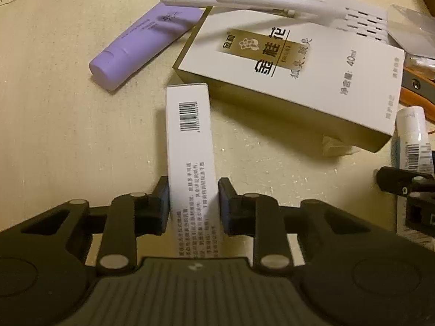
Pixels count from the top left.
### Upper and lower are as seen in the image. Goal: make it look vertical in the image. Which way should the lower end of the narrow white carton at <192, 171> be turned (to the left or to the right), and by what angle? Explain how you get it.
Ends: lower <198, 258>; upper <186, 84>
Result: turn it 4° to the left

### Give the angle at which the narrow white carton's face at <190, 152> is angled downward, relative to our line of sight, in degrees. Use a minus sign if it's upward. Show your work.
Normal (right, down, forward): x=0.05, y=-0.21, z=-0.98
Result: -14

